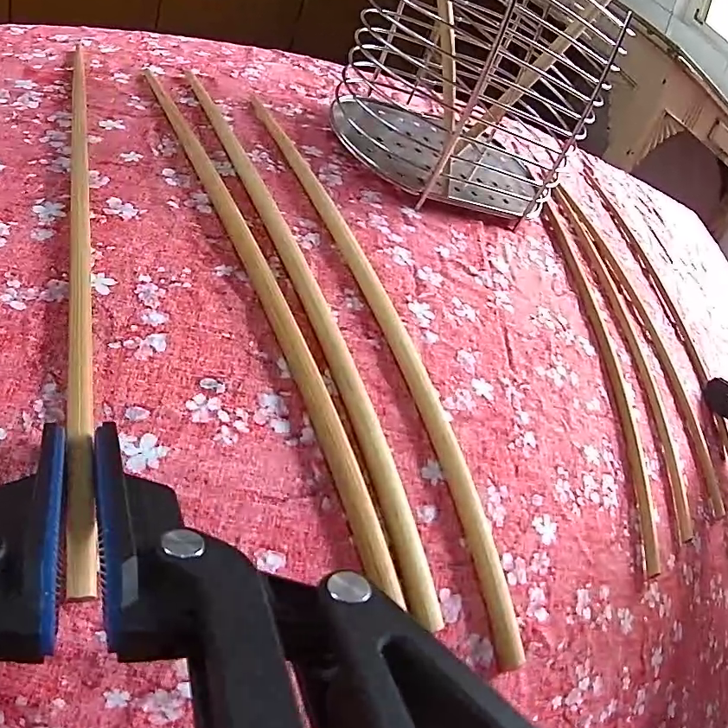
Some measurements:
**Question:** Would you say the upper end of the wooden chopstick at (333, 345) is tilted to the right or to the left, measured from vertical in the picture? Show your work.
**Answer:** Ends: upper (188, 73); lower (430, 633)
Result: left

